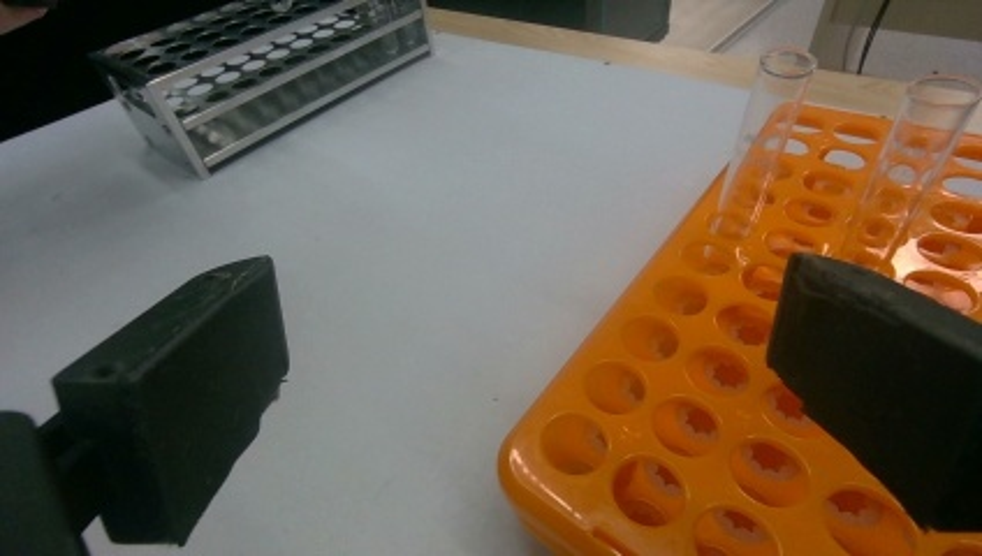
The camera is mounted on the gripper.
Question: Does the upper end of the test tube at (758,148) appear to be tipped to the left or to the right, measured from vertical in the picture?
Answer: to the right

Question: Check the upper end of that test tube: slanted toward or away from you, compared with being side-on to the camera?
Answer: toward me

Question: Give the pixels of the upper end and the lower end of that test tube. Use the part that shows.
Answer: (790,48) and (730,237)

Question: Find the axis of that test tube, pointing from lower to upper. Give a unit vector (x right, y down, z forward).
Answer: (-0.17, -0.58, -0.80)

